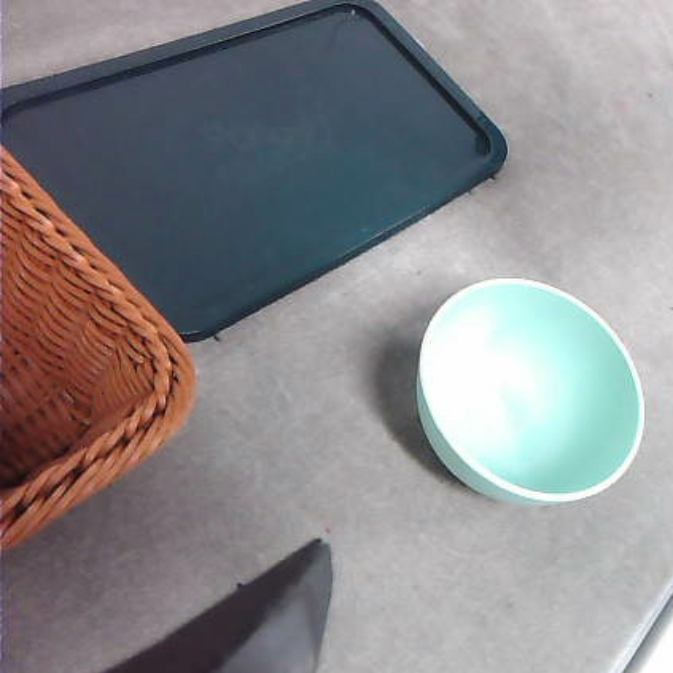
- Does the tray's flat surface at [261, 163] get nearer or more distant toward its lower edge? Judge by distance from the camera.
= Nearer
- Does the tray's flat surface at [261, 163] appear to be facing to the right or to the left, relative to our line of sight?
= Right
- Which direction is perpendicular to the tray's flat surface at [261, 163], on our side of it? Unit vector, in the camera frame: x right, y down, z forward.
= (0.19, -0.49, -0.85)
